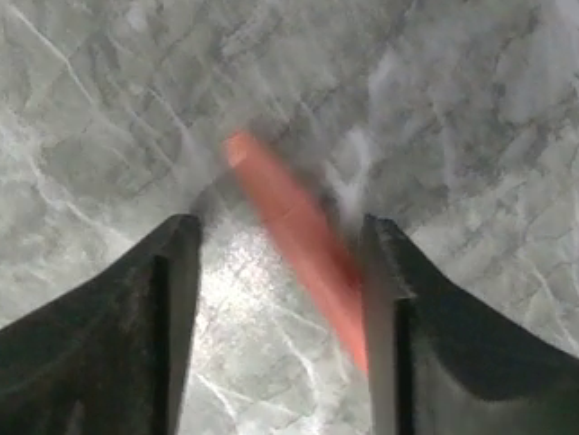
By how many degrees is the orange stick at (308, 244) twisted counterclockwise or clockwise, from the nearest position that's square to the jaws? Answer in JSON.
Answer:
{"direction": "CCW", "degrees": 33}
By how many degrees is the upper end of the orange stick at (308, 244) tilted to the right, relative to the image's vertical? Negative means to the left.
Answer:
-31
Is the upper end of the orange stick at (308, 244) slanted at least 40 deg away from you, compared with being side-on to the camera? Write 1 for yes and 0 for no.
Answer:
0
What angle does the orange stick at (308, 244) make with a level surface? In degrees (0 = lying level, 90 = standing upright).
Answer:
7 deg
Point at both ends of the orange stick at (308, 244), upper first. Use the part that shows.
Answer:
(240, 130) and (379, 364)
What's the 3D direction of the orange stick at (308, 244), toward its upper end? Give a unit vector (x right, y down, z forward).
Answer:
[-0.49, -0.81, -0.32]
